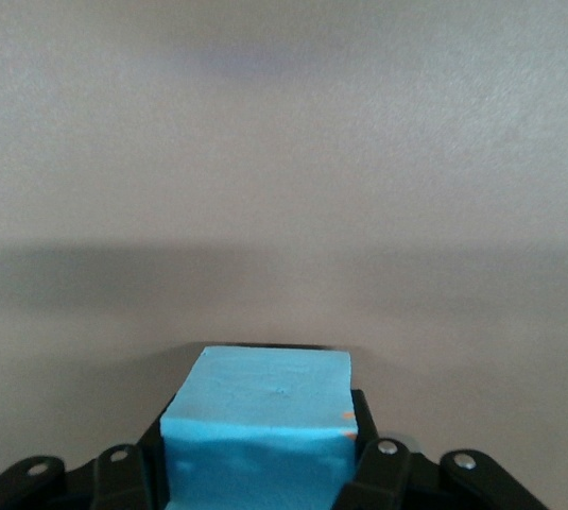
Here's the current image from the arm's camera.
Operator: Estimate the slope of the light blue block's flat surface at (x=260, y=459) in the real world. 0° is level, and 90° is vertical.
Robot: 2°.
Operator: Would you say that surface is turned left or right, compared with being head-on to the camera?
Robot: Left.
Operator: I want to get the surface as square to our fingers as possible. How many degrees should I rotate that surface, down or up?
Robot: Turn it up by 5°.
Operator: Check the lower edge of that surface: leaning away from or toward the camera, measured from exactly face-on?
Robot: Away.
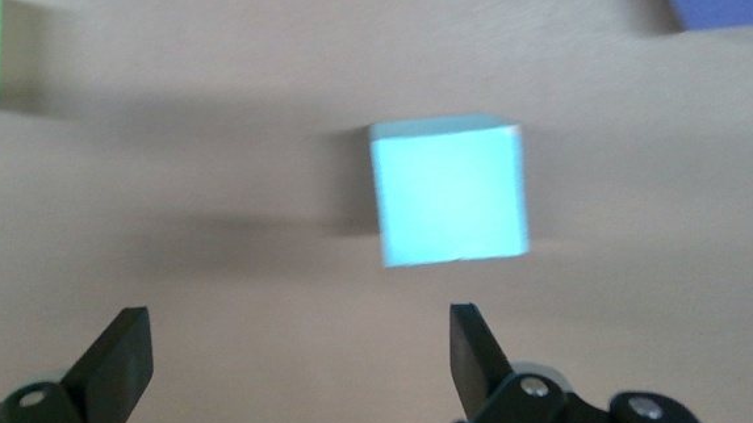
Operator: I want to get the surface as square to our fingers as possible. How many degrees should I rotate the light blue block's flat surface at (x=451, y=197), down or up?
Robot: Turn it down by 2°.
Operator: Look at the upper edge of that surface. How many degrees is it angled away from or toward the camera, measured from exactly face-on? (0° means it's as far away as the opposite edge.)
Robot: Toward by 12°.
